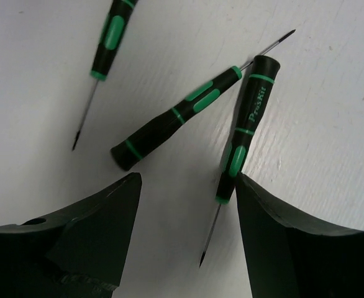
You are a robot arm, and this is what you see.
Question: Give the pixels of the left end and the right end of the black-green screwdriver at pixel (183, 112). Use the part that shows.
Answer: (116, 162) and (252, 60)

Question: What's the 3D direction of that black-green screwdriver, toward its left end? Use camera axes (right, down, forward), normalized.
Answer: x=-0.79, y=0.61, z=-0.05

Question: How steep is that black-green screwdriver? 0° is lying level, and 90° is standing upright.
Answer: 5°.

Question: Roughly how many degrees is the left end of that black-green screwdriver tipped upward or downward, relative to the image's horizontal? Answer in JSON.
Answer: {"direction": "down", "degrees": 37}

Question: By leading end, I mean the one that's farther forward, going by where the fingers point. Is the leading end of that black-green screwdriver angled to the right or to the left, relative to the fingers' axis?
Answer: Right.

